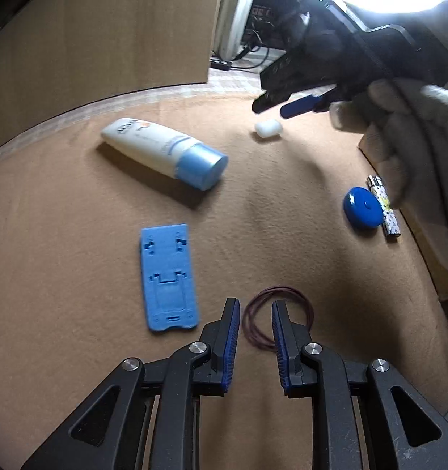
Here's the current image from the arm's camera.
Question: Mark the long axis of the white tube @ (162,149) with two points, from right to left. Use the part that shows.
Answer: (221,175) and (103,127)

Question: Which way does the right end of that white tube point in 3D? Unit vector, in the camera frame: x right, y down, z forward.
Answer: (0.88, 0.46, -0.15)

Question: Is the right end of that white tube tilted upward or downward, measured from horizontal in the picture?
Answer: Down.

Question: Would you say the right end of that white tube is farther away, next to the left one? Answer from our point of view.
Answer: No.

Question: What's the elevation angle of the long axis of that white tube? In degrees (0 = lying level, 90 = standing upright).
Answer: 2 deg.

